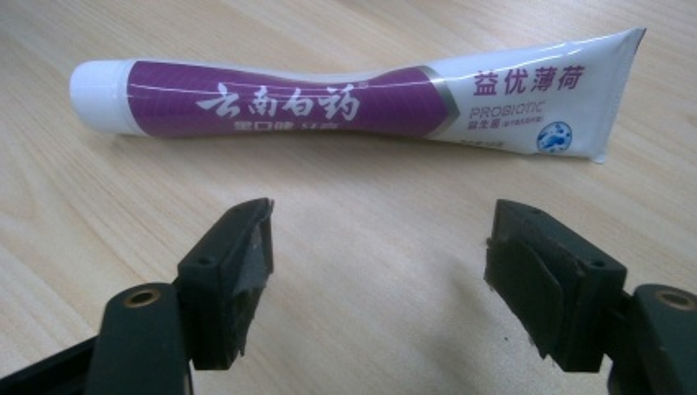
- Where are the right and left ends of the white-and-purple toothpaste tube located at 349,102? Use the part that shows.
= 628,103 and 72,103
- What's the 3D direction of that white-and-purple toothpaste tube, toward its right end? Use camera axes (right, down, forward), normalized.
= x=1.00, y=0.00, z=-0.01
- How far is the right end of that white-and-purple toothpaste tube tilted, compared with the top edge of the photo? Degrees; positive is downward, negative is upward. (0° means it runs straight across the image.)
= 0
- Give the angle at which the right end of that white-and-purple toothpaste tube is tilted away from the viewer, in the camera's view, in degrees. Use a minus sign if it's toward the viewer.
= -1
